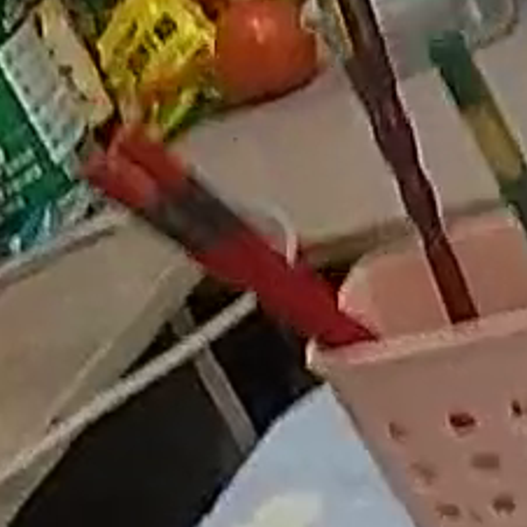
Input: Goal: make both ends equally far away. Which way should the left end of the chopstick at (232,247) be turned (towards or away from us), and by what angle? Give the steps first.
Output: Ends: left (102,142); right (363,352)
Axis, right to left (right, down, forward): x=-0.73, y=-0.58, z=-0.37
Result: Turn it 20 degrees away from us.
